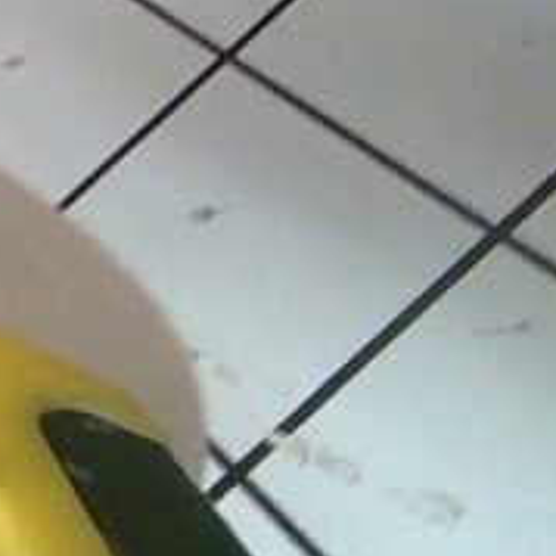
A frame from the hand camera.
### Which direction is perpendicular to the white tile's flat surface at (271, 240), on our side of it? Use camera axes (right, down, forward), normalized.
(-0.25, -0.44, -0.86)

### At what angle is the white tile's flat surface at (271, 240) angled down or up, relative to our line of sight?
Up by 29°.

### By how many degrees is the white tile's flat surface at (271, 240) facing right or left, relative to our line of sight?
Left by 17°.

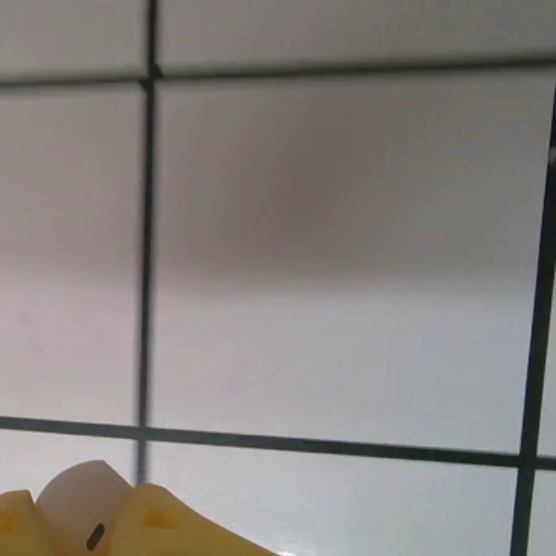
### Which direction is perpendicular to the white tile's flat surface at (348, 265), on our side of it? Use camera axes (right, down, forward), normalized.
(0.12, 0.06, -0.99)

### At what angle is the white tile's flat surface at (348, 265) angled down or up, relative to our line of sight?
Down by 2°.

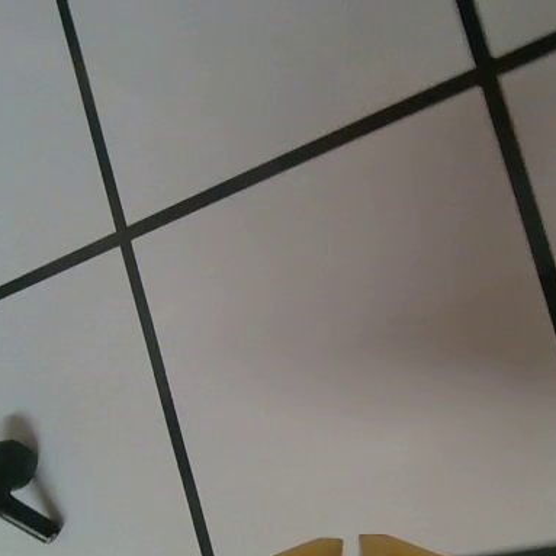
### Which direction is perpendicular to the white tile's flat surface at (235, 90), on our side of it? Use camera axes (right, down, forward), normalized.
(-0.46, -0.06, -0.89)

